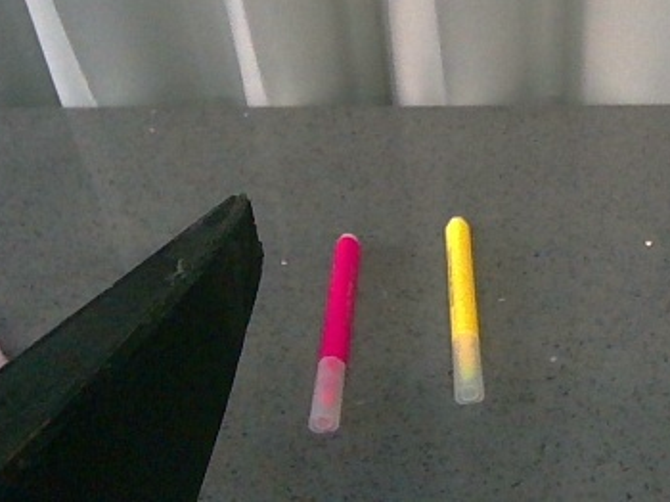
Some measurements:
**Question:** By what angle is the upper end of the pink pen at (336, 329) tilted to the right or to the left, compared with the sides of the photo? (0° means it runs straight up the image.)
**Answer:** to the right by 8 degrees

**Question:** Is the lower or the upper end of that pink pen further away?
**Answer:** the upper end

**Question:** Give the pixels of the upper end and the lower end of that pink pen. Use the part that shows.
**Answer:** (350, 234) and (322, 432)

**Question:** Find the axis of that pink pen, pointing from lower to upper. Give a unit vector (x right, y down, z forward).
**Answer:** (0.10, -0.71, 0.70)

